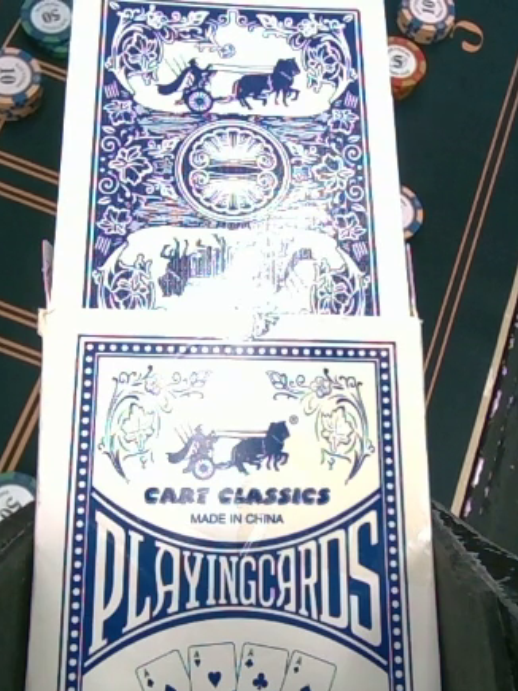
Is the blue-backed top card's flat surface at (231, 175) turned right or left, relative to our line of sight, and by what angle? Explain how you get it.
Normal (right, down, forward): x=0.06, y=-0.34, z=-0.94
Result: Right by 2°.
